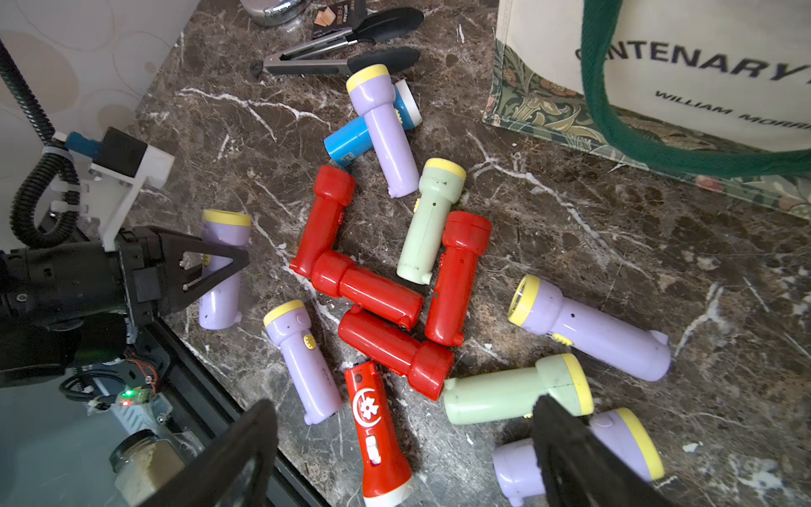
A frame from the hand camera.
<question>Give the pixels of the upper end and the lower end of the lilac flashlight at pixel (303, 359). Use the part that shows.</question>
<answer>(281, 305) and (328, 417)</answer>
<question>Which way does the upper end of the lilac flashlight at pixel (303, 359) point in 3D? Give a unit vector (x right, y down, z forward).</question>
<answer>(-0.48, -0.86, 0.17)</answer>
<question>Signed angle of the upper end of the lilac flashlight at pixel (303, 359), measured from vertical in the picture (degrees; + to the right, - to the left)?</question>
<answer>-23</answer>
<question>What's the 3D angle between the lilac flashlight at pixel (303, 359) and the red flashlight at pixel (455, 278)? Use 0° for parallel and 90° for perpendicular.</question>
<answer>45 degrees</answer>
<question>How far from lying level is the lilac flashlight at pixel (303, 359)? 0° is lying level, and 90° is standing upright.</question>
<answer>6 degrees</answer>
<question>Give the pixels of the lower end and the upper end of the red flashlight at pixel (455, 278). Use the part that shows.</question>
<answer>(439, 343) and (471, 213)</answer>
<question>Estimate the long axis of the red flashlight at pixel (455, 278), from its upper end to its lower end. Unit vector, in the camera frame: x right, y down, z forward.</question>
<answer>(-0.26, 0.96, -0.03)</answer>
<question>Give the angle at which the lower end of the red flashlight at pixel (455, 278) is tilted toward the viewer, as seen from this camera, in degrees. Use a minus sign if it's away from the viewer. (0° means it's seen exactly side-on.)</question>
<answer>0</answer>
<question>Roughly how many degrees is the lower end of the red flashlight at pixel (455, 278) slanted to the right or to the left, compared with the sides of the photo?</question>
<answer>left by 14 degrees</answer>
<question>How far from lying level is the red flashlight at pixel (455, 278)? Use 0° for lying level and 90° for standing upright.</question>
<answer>4 degrees</answer>
